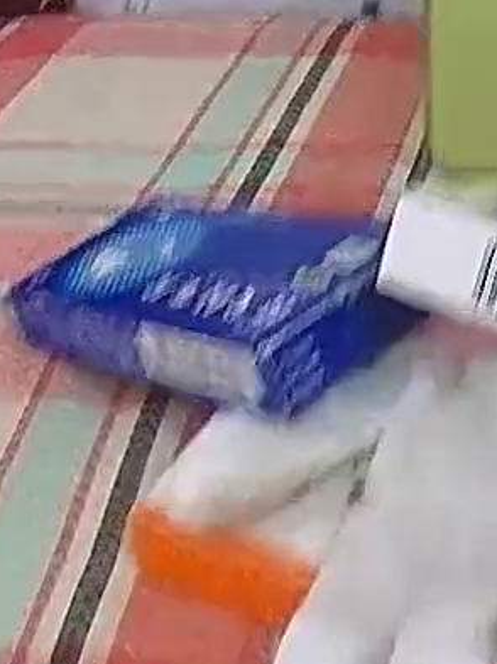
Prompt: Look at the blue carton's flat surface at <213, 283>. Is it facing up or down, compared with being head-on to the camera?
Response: up

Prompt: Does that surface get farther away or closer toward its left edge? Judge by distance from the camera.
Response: farther away

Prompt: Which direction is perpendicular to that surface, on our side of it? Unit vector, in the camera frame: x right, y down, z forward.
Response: [-0.29, -0.85, -0.44]

